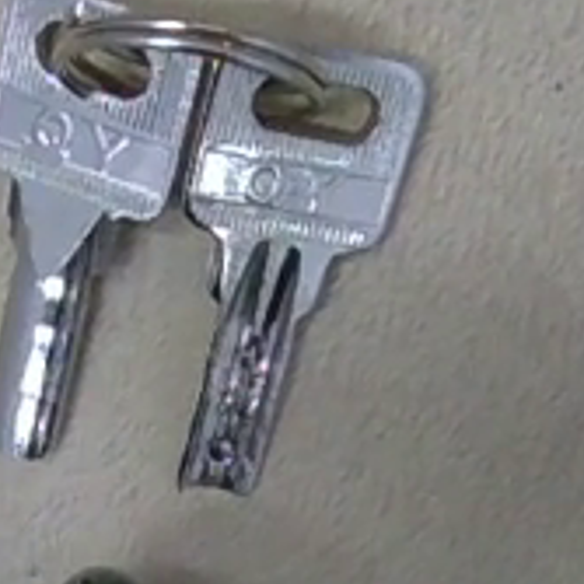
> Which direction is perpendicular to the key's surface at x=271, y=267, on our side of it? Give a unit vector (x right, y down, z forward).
(0.14, 0.38, -0.91)
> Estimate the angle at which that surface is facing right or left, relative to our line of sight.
8 degrees right.
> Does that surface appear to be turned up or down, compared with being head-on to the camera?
Down.
